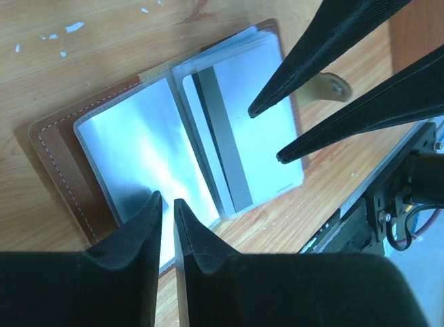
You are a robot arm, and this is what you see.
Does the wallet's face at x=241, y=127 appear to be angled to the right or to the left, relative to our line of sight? right
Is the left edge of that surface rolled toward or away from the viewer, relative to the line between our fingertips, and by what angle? 24° toward
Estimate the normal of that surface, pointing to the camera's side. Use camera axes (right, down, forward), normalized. x=0.55, y=0.14, z=-0.82
